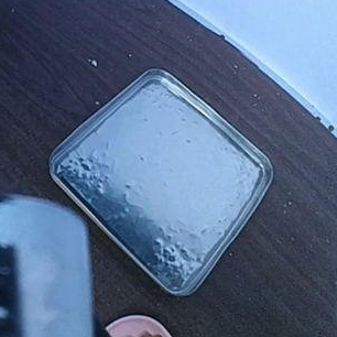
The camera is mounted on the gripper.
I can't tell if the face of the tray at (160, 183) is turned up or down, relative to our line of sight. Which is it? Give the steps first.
Normal (right, down, forward): [0.35, -0.41, -0.84]
Result: up
